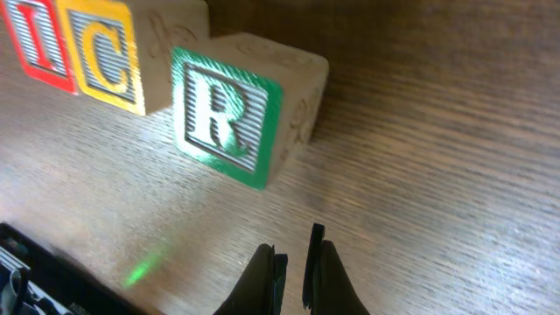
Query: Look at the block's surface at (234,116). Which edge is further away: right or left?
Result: The left edge
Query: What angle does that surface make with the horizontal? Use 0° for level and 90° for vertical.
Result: 1 degree
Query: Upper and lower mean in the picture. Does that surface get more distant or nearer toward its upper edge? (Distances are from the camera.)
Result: Nearer
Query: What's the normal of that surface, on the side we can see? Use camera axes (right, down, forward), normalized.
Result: [-0.44, 0.43, -0.79]
